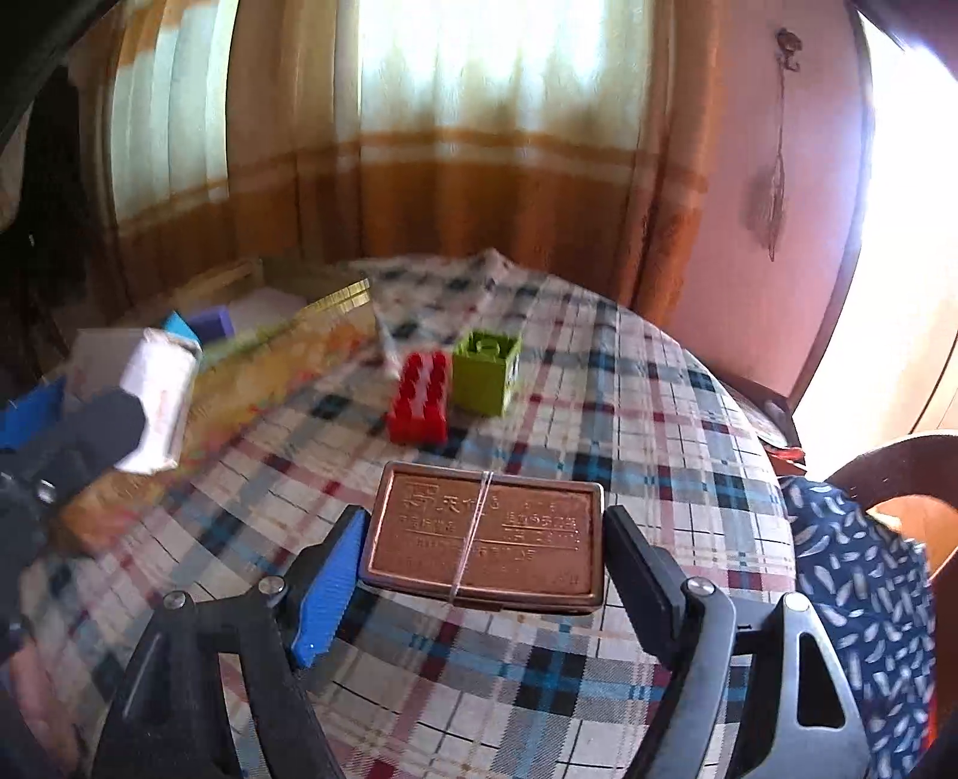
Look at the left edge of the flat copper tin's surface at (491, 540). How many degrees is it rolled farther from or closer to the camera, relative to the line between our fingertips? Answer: 1° farther from the camera
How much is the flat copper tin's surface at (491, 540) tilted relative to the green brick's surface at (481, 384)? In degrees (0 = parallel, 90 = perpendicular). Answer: 75°
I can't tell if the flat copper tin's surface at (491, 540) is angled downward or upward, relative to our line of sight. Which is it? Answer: upward
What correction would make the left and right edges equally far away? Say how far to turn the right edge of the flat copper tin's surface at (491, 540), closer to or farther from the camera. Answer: 0°
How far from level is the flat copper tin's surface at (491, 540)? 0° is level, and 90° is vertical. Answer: 14°
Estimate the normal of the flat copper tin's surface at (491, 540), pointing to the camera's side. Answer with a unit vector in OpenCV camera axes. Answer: [-0.03, -0.65, -0.76]
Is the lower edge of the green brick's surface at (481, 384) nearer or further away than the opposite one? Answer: further away
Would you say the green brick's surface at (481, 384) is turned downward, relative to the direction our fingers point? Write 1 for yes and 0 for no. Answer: 1
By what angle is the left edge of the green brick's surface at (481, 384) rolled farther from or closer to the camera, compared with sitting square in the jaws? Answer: 18° farther from the camera
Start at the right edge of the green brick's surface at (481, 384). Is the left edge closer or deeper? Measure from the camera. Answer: deeper
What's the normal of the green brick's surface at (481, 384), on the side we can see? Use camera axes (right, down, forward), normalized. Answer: [-0.32, 0.52, -0.79]
